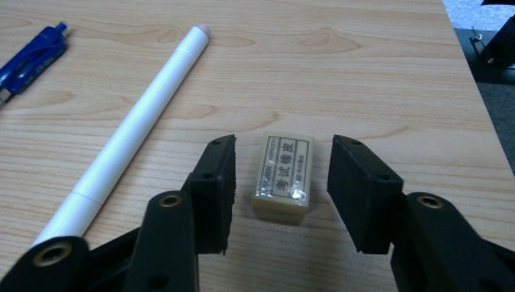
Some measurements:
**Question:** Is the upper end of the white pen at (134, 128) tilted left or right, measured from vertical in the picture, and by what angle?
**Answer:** right by 35 deg

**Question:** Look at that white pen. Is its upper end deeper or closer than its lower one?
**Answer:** deeper

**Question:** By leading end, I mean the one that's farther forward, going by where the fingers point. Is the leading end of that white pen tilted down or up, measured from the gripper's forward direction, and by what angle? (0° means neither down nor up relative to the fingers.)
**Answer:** up by 40 deg

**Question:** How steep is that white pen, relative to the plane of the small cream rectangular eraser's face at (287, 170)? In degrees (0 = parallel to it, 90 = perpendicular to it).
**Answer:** 1 deg

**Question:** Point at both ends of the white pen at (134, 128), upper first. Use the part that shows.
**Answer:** (206, 25) and (49, 250)

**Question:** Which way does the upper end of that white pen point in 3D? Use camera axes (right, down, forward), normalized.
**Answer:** [0.31, -0.81, 0.50]

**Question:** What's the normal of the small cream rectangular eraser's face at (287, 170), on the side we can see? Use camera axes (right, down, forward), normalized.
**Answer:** [-0.03, -0.55, -0.83]

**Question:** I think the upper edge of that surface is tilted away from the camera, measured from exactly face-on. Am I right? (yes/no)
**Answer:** yes

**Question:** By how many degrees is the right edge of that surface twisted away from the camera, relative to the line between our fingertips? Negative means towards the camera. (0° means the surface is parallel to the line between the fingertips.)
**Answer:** -2

